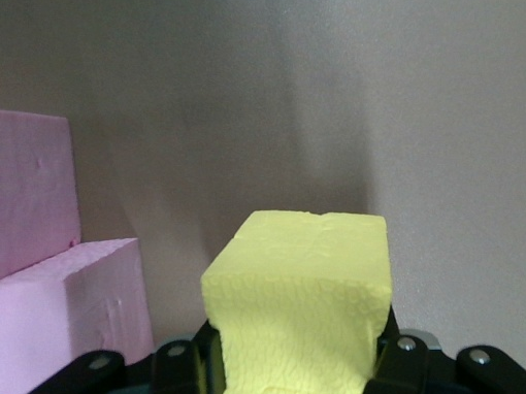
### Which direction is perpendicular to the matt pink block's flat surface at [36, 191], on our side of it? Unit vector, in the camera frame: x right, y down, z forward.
[0.99, -0.08, -0.08]

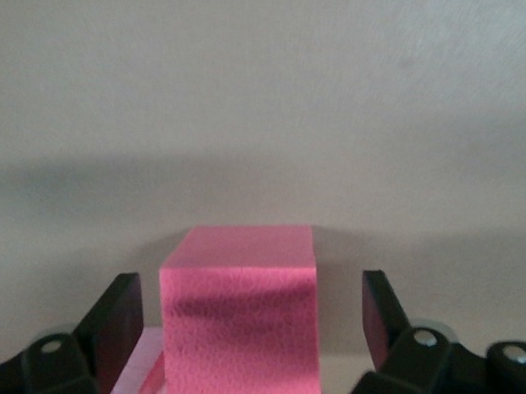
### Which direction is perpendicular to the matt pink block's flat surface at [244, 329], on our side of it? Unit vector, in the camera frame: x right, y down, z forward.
[-0.08, 0.23, -0.97]

